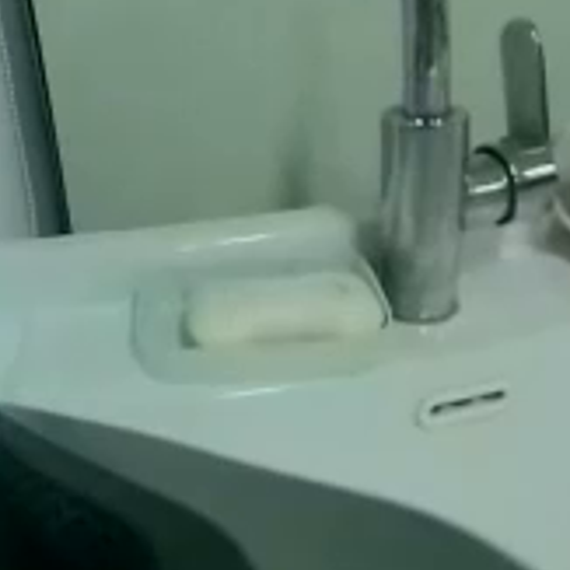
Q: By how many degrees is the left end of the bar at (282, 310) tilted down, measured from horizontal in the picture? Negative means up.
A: 7
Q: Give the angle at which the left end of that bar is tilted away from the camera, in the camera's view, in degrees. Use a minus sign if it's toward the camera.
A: -14
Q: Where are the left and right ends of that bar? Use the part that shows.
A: (184, 321) and (384, 296)
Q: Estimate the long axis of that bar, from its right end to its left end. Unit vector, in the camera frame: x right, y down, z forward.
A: [-0.96, 0.12, -0.24]
